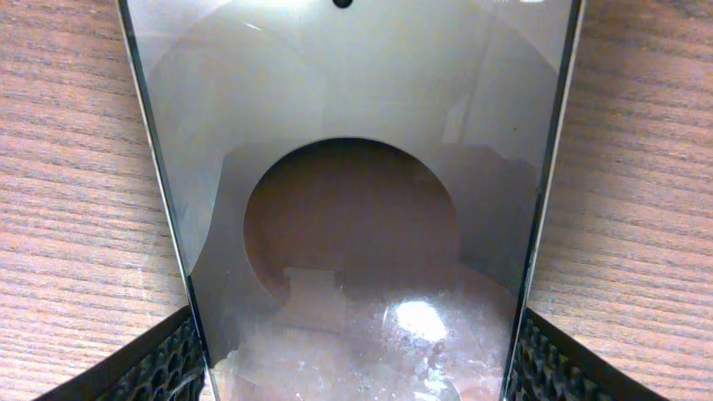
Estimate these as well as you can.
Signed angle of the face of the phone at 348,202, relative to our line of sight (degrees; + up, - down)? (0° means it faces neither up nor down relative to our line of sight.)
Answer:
-22
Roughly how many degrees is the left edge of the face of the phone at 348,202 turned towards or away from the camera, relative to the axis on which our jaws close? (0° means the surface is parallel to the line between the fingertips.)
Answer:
0°
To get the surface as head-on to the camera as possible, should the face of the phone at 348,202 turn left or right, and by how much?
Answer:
turn it 2° right
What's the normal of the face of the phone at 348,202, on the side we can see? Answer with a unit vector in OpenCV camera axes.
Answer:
(-0.02, 0.36, -0.93)
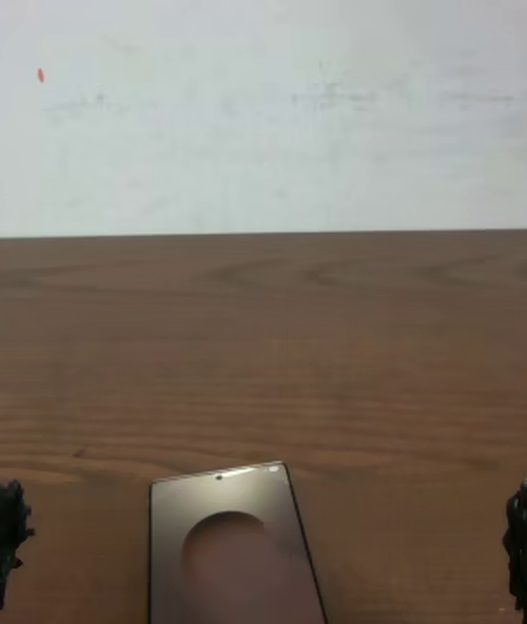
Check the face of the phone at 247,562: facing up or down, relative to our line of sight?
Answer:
up
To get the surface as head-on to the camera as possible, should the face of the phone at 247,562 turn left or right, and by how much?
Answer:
turn it 2° right
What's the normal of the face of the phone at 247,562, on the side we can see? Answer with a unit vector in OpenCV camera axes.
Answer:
(-0.01, -0.82, -0.58)
